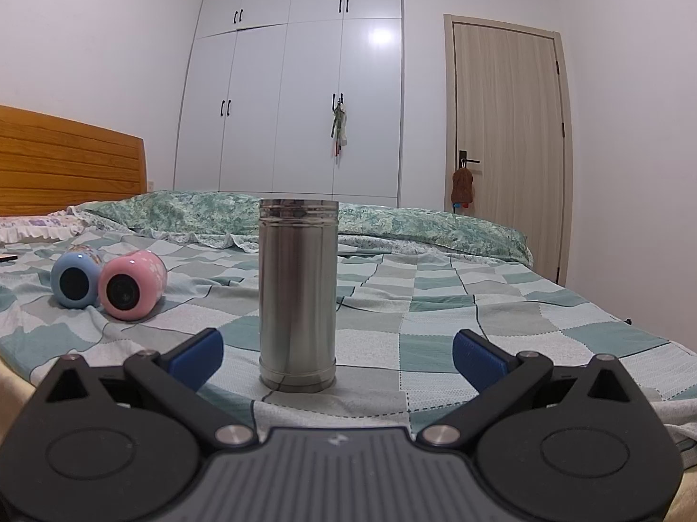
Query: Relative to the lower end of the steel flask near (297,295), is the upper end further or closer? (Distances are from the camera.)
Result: Closer
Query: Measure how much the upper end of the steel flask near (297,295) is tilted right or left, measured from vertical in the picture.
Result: Right by 2°
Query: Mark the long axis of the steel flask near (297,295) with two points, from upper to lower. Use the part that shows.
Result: (301,198) and (295,392)
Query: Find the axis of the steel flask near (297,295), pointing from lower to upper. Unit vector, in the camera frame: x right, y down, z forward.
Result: x=0.05, y=-1.00, z=-0.09
